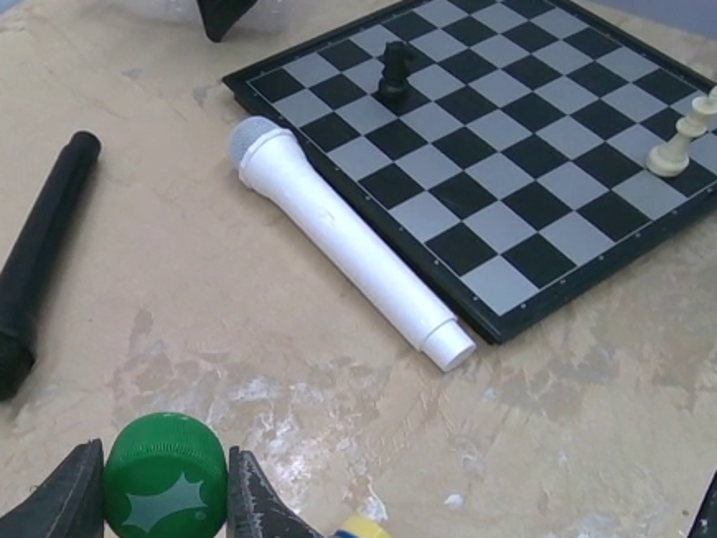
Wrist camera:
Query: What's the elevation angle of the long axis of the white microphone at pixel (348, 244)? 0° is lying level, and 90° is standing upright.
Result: 4 degrees
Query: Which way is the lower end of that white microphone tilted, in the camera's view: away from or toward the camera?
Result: toward
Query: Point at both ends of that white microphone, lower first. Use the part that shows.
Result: (463, 361) and (235, 128)
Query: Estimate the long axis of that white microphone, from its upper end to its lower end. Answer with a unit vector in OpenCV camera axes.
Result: x=0.64, y=0.68, z=-0.36
